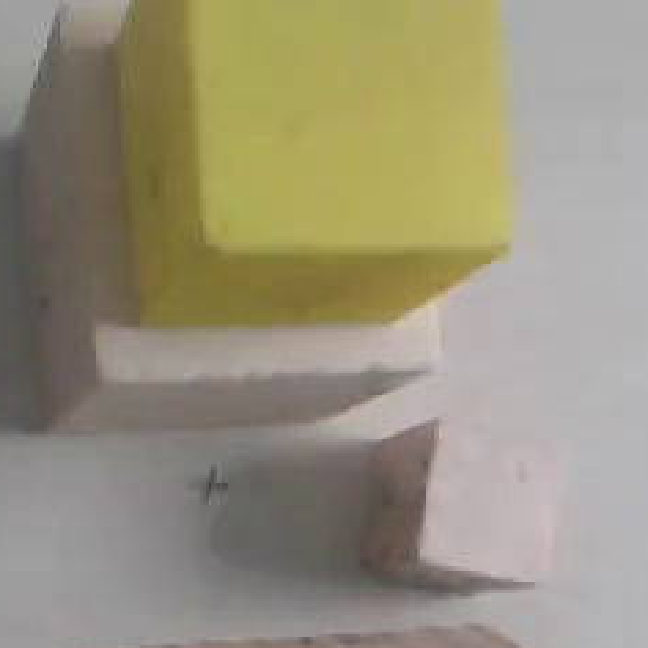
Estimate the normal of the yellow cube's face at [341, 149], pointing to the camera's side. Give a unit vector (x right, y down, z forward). [0.31, -0.19, -0.93]
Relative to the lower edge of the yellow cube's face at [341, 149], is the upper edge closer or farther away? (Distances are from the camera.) farther away
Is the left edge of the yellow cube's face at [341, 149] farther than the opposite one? no
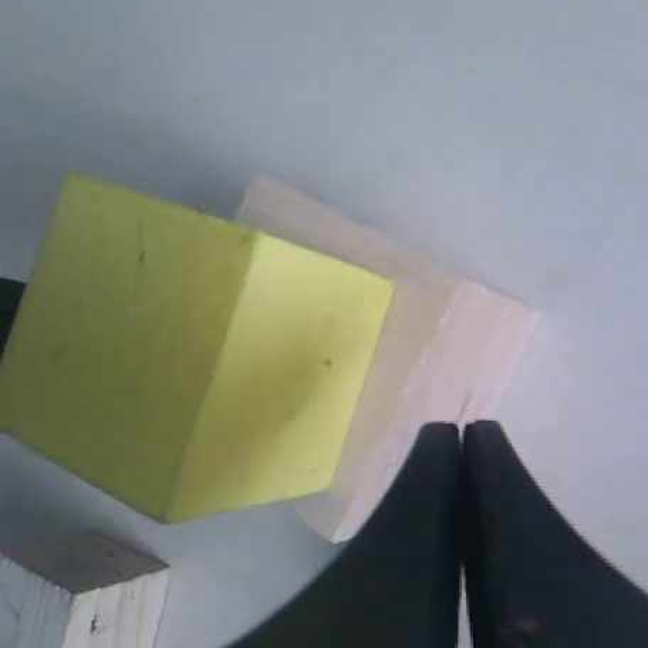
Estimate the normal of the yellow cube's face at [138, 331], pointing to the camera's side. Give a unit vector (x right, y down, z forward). [-0.54, -0.09, -0.83]
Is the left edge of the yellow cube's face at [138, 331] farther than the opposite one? yes
